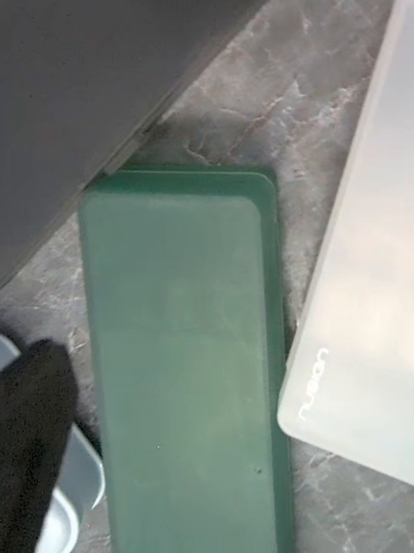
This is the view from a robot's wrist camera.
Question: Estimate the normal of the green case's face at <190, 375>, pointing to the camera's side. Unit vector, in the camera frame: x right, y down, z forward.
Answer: (-0.26, 0.47, -0.84)

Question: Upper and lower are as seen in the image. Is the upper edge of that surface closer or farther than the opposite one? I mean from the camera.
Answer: closer

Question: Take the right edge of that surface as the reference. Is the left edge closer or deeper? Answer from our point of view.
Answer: deeper

